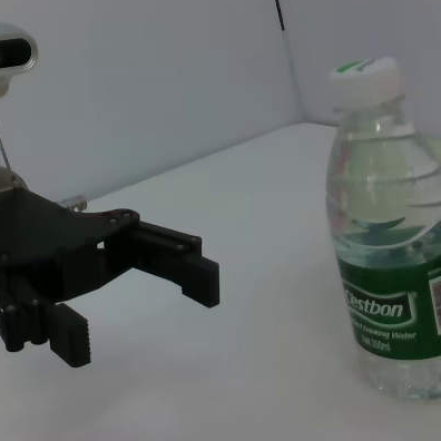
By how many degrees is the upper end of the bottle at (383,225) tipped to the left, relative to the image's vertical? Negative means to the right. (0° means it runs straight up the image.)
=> 6
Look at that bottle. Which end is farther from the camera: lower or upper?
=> The lower end
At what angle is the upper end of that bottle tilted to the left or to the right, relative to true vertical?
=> To the right by 4 degrees
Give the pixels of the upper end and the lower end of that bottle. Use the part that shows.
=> (365,60) and (402,398)
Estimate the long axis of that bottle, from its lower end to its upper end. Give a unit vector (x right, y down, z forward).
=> x=-0.13, y=-0.97, z=-0.23
